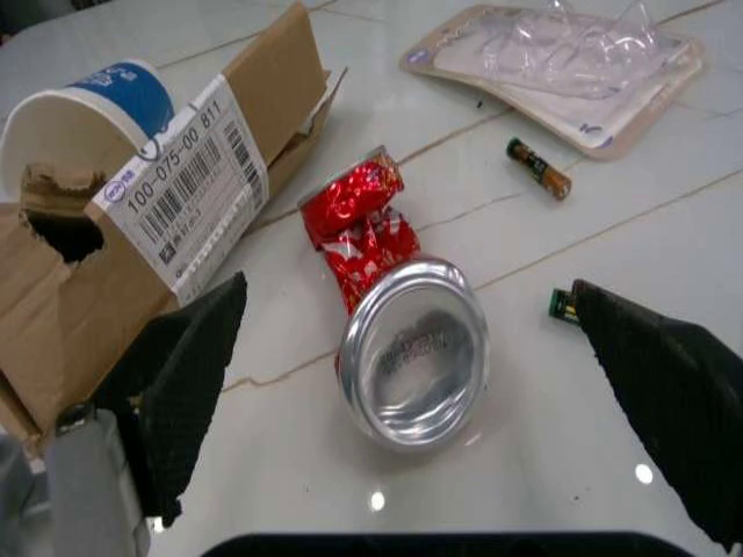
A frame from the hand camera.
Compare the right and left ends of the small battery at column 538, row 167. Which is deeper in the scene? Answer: left
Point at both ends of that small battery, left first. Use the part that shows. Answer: column 509, row 141 and column 568, row 194
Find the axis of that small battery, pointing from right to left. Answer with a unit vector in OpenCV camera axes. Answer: [-0.43, -0.62, 0.65]
